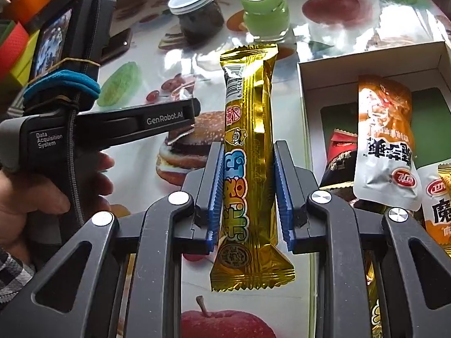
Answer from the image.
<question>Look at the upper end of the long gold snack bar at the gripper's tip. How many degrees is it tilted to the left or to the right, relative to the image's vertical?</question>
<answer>0 deg</answer>
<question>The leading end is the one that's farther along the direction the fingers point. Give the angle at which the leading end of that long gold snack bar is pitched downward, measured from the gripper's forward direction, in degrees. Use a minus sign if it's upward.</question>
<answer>-37</answer>
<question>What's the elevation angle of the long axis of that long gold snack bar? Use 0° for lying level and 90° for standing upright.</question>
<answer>7 deg</answer>
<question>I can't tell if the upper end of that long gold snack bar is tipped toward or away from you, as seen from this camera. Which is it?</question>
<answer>Away</answer>
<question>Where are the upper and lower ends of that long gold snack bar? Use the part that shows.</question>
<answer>(248, 43) and (247, 292)</answer>
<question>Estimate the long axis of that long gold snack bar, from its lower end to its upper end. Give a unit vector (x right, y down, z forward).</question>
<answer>x=0.04, y=-0.95, z=0.31</answer>
